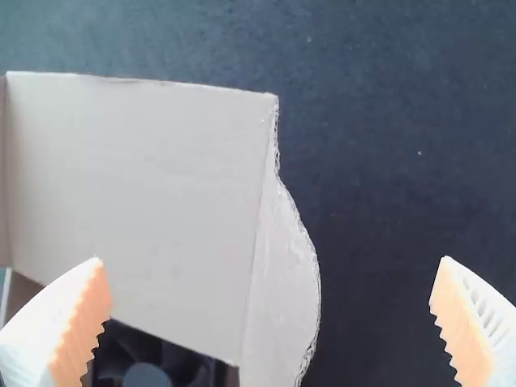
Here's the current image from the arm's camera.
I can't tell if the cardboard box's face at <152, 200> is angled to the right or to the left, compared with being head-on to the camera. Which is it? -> to the left
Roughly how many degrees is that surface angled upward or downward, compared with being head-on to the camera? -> 12° downward
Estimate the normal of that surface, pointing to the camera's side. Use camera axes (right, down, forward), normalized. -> x=-0.32, y=0.17, z=-0.93
